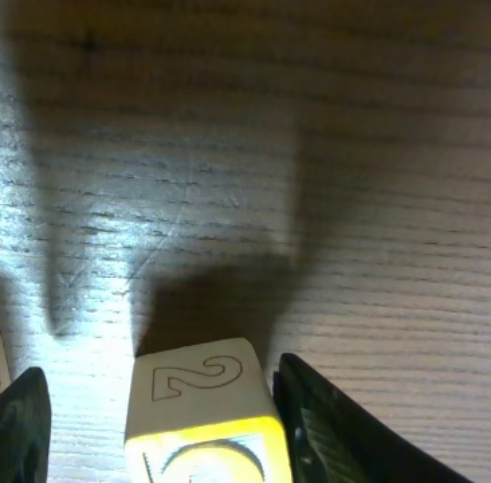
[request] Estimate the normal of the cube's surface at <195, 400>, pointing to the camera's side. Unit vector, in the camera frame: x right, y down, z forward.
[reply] [-0.11, -0.84, -0.53]
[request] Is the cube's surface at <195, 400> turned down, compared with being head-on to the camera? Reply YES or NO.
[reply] NO
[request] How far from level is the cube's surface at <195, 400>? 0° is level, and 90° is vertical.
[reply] 86 deg.
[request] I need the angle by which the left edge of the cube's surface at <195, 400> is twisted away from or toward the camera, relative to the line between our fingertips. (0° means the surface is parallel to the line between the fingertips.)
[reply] Away from the camera by 13 deg.
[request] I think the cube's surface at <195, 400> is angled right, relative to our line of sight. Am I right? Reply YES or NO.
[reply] NO
